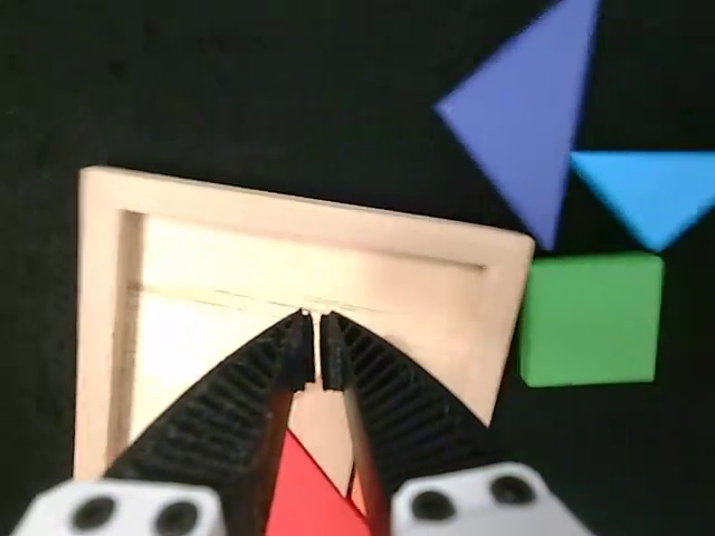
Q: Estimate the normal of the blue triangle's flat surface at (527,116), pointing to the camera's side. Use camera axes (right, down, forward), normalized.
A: (-0.03, 0.25, -0.97)
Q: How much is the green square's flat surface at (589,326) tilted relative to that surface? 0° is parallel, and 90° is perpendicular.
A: 2 degrees
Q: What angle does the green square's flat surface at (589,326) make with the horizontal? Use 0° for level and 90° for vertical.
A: 2 degrees
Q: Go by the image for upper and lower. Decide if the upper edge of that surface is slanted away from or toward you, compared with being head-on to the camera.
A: toward
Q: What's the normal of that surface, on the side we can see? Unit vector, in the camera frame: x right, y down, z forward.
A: (-0.02, 0.28, -0.96)
